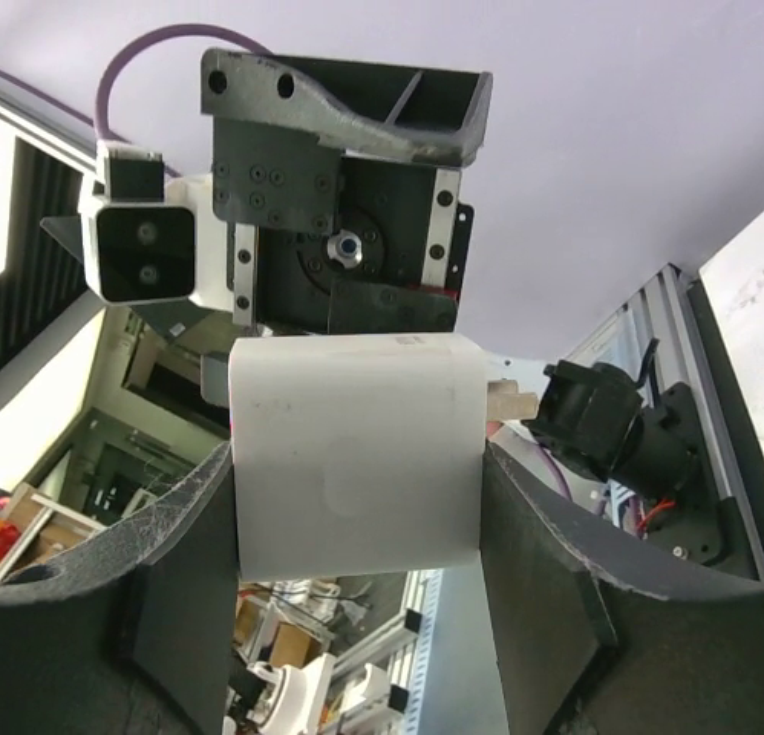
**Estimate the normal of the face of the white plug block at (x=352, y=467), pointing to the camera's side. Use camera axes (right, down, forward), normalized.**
[0.14, 0.15, -0.98]

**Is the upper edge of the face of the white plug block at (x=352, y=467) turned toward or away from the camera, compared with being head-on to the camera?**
toward the camera

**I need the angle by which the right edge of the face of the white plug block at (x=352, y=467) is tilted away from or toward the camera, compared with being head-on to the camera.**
5° away from the camera

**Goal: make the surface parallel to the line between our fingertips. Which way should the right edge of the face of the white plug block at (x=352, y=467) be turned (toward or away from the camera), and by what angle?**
turn it 7° toward the camera

